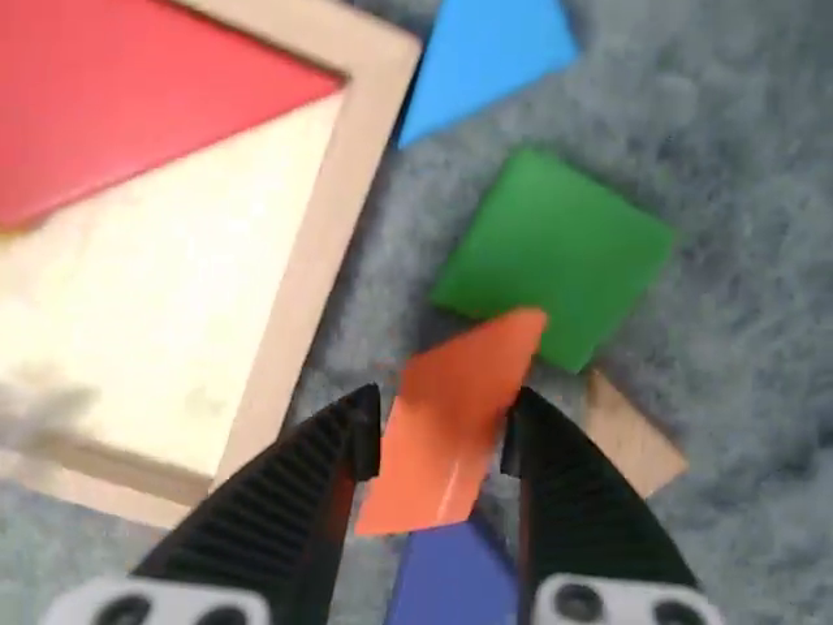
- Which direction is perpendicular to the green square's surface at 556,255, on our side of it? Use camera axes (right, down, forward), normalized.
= x=-0.01, y=0.38, z=-0.93
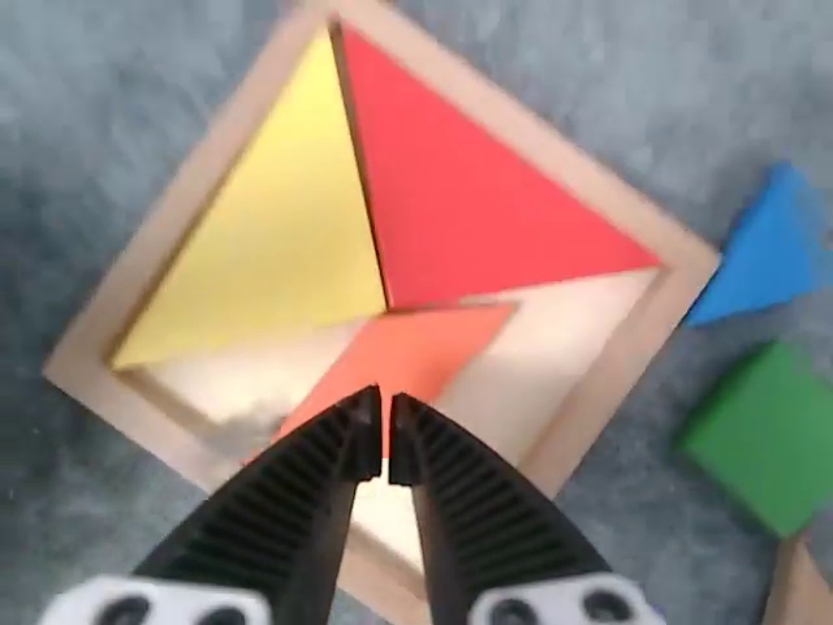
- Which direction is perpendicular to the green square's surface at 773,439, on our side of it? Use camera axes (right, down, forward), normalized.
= x=-0.01, y=0.01, z=-1.00
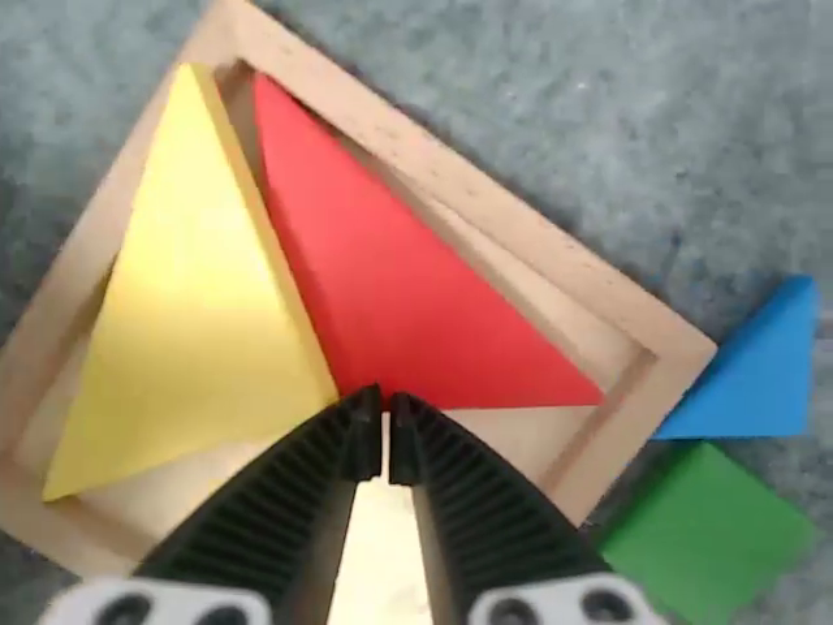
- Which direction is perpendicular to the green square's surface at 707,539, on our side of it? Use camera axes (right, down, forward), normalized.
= x=-0.01, y=0.18, z=-0.98
